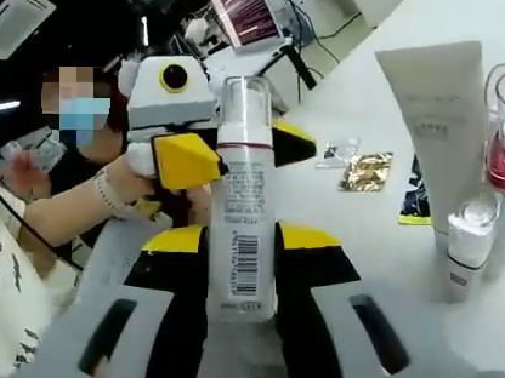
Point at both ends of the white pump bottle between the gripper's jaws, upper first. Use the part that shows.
<248, 76> and <241, 321>
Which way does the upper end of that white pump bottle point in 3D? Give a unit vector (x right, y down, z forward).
(0.02, -0.98, 0.20)
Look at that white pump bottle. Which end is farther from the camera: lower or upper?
the upper end
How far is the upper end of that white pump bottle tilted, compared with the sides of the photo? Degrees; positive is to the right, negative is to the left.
2
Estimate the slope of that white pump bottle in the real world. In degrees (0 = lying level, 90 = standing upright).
31 degrees
